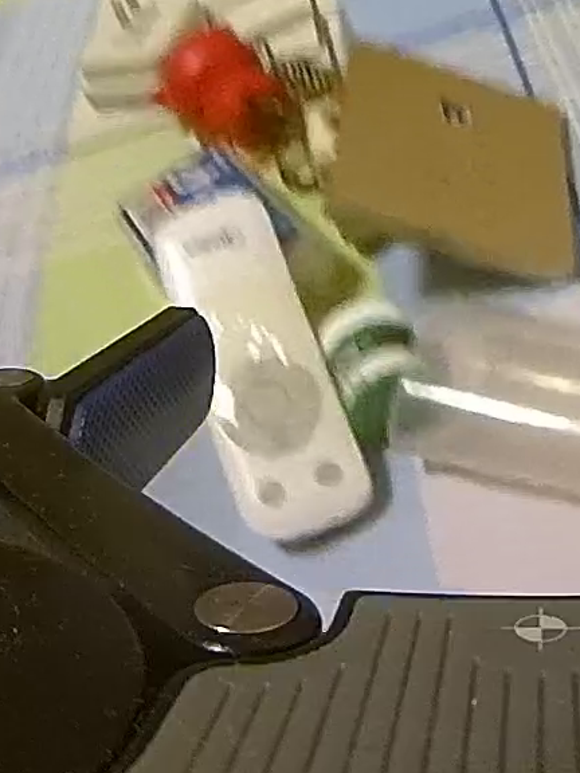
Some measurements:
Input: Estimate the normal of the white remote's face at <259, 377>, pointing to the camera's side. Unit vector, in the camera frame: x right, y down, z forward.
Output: (-0.21, -0.27, -0.94)
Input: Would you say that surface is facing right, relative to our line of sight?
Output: No
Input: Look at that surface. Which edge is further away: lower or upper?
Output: Upper
